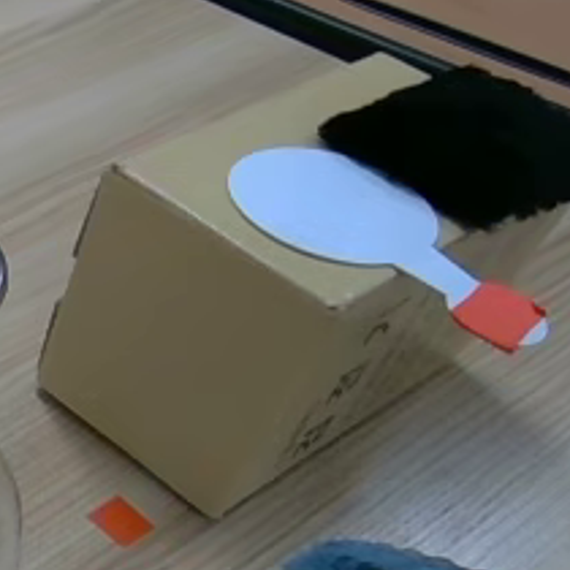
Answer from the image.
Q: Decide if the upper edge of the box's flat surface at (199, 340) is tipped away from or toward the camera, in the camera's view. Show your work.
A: Normal (right, down, forward): x=-0.51, y=0.27, z=-0.82
Result: toward
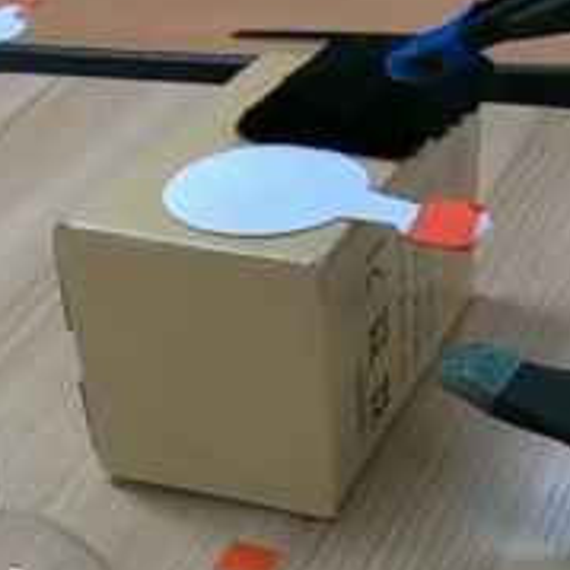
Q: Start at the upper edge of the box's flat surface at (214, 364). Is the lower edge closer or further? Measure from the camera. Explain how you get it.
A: Normal (right, down, forward): x=-0.40, y=0.43, z=-0.81
Result: further
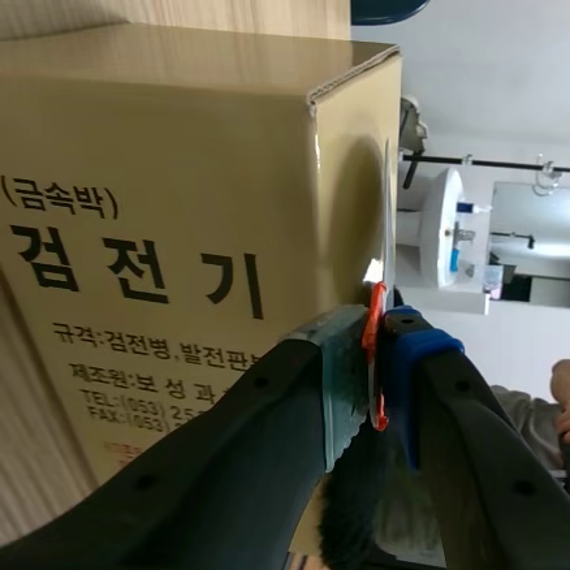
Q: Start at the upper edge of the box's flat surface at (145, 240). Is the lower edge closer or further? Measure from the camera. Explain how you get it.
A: Normal (right, down, forward): x=-0.38, y=0.49, z=-0.79
Result: further
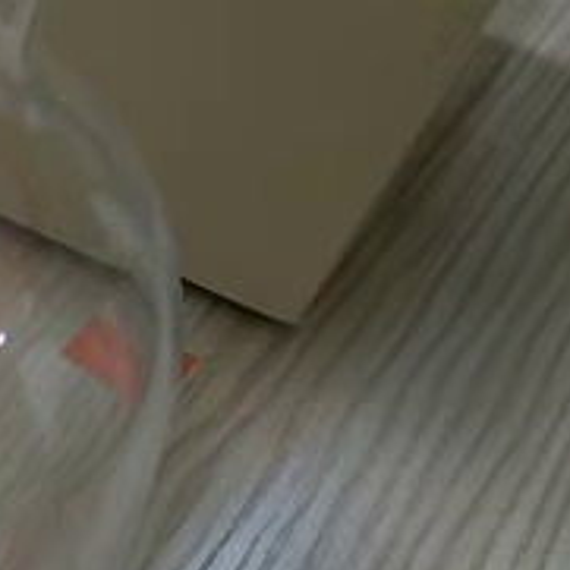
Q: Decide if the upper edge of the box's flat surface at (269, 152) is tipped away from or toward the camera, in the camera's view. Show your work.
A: Normal (right, down, forward): x=-0.26, y=0.37, z=-0.89
Result: toward
